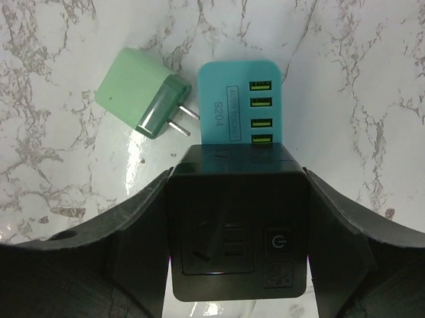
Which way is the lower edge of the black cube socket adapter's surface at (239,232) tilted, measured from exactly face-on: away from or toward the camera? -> away
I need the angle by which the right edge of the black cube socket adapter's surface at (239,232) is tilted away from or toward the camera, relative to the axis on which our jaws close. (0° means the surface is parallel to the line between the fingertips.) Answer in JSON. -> {"direction": "away", "degrees": 2}
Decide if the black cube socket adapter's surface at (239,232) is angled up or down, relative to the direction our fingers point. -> up
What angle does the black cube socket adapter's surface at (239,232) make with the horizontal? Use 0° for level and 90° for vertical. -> 4°
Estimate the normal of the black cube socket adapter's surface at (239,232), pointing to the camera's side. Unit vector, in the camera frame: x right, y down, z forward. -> (-0.06, 0.24, -0.97)
